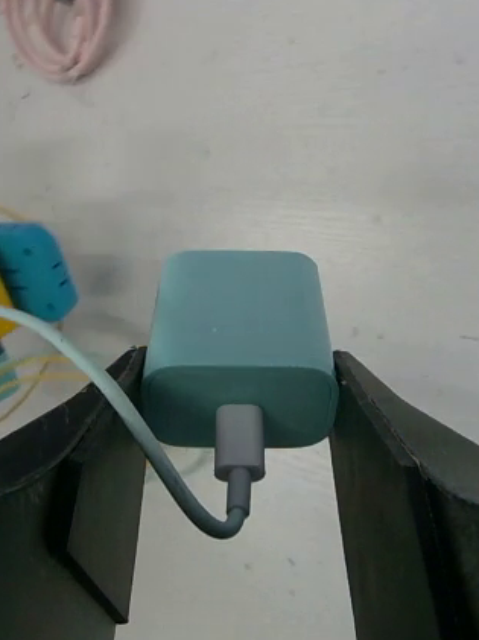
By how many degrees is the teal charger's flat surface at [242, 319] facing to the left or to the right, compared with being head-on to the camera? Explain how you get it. Normal (right, down, forward): [-0.01, -0.74, -0.68]
Result: 1° left
